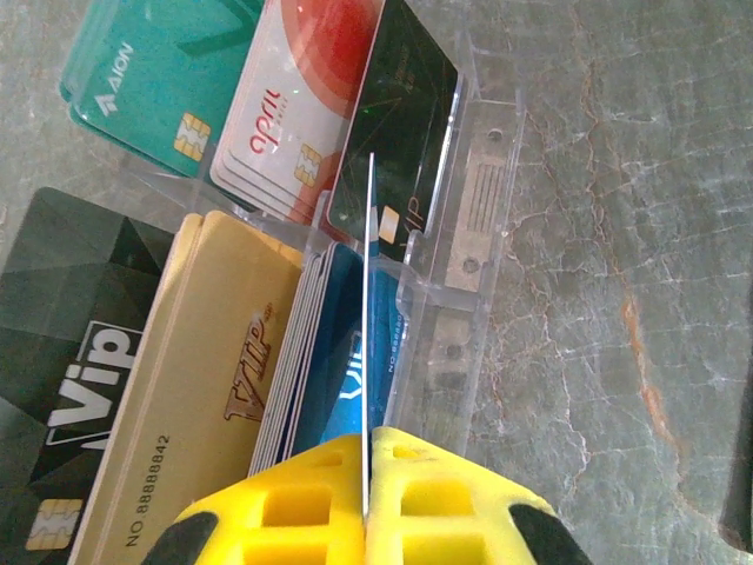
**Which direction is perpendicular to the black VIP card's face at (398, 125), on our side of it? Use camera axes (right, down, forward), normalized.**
(0.72, 0.04, -0.69)

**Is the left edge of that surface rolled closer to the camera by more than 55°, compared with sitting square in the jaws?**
No

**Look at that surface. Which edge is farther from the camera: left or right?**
Right

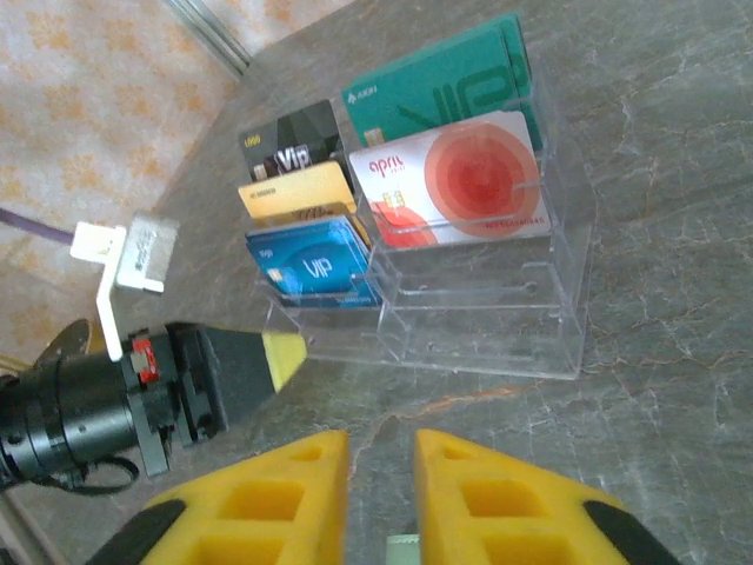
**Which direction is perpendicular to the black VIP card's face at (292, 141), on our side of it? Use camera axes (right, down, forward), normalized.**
(-0.58, 0.34, -0.74)

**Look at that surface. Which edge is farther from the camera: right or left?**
Left

